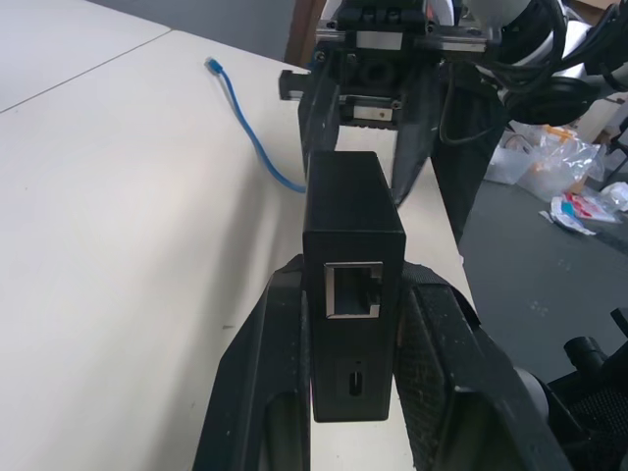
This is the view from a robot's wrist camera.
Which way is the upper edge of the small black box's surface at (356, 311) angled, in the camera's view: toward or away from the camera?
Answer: Toward.
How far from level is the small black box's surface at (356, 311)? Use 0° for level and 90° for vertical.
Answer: 75°.
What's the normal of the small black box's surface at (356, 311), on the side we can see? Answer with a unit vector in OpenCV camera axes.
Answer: [-0.03, 0.38, -0.92]
